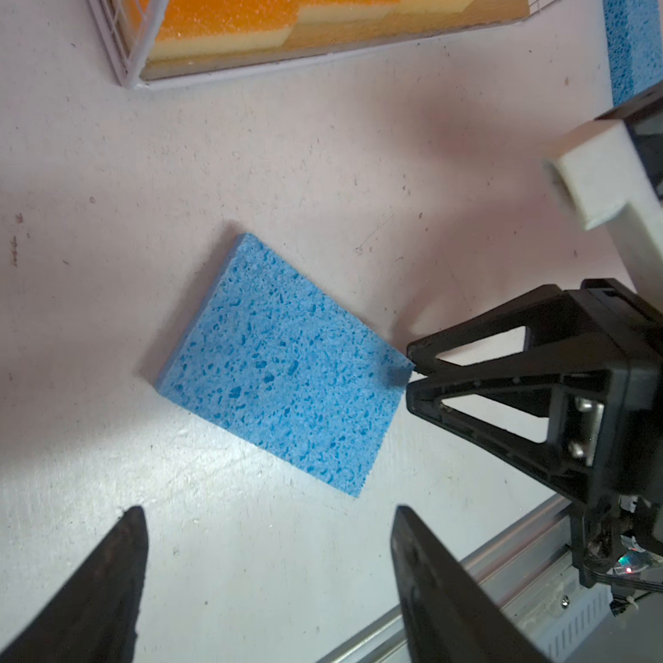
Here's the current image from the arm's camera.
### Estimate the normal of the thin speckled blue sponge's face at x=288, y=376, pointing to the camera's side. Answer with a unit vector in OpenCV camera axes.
x=0.58, y=0.06, z=-0.81

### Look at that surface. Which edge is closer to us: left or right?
left

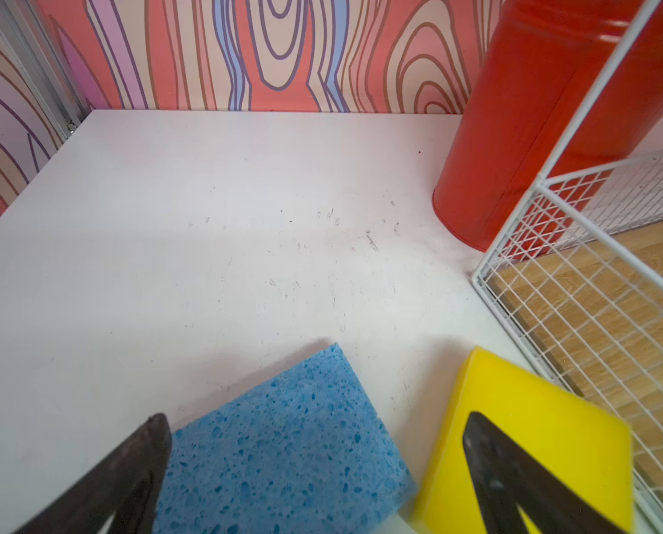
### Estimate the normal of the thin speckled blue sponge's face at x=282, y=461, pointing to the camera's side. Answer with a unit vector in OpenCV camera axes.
x=0.07, y=-0.61, z=-0.79

